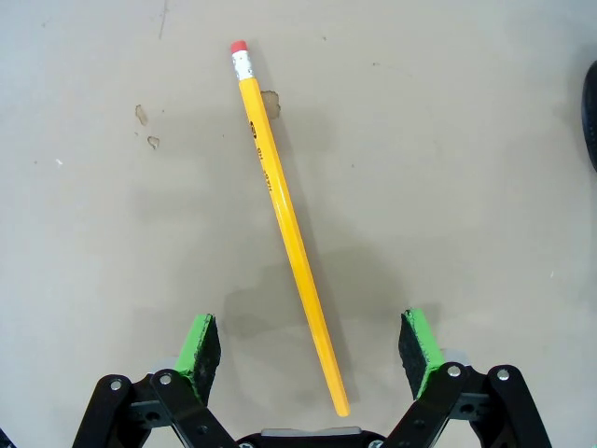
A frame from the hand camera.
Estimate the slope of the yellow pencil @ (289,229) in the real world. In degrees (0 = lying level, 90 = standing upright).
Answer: 0 deg
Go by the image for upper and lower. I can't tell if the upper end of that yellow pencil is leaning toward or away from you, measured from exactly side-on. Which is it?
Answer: Toward
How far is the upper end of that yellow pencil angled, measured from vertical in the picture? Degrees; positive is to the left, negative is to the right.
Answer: 16
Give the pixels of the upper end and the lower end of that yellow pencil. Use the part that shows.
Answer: (236,41) and (344,417)
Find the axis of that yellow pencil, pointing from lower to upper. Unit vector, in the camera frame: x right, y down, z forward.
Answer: (-0.27, -0.94, -0.20)
